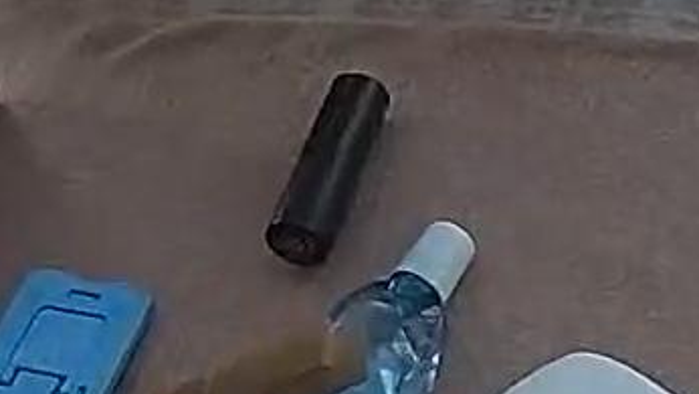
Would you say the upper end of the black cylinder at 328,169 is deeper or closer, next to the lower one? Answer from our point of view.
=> Deeper.
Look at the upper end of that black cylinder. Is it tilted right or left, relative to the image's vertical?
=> Right.
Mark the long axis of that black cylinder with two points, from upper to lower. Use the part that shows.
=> 367,75 and 291,264
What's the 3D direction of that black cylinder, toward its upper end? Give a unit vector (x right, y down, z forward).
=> [0.29, -0.77, 0.58]
